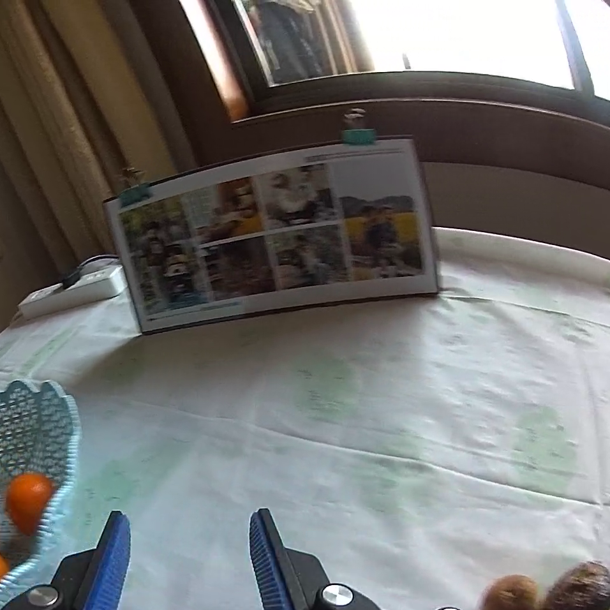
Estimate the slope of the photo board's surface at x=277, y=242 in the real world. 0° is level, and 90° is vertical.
72°
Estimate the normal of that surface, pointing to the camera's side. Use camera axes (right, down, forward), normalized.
[-0.04, 0.19, -0.98]
